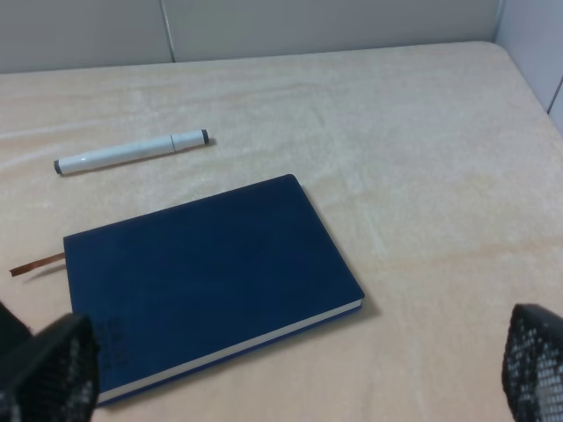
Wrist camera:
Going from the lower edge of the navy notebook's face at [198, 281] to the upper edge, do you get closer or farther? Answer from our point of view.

Farther.

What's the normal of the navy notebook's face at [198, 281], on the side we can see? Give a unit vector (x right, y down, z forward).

[-0.03, -0.67, -0.74]

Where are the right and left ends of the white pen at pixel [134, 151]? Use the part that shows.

[208, 135] and [54, 168]

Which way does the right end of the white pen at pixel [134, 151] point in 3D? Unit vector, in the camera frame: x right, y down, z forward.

[0.95, -0.24, 0.18]

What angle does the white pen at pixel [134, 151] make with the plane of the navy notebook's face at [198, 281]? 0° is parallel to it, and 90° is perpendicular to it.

0 deg.

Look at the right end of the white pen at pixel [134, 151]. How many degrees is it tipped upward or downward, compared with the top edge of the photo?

Up by 12 deg.

